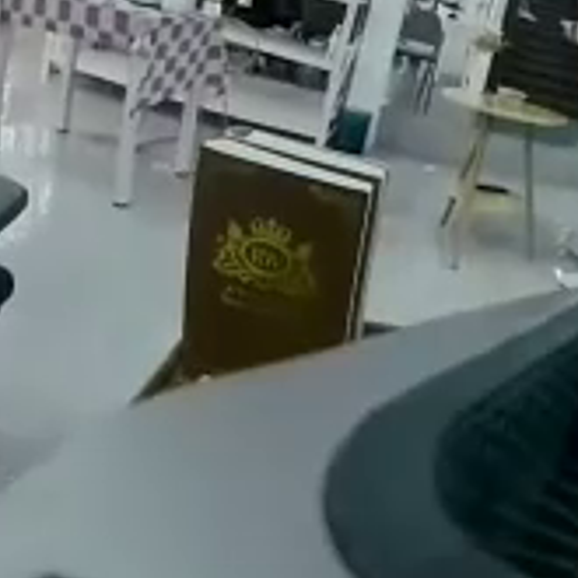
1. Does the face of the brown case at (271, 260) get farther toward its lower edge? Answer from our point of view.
yes
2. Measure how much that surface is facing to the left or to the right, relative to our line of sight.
left by 24°
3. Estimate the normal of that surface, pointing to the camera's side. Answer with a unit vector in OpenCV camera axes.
x=-0.34, y=0.44, z=-0.83
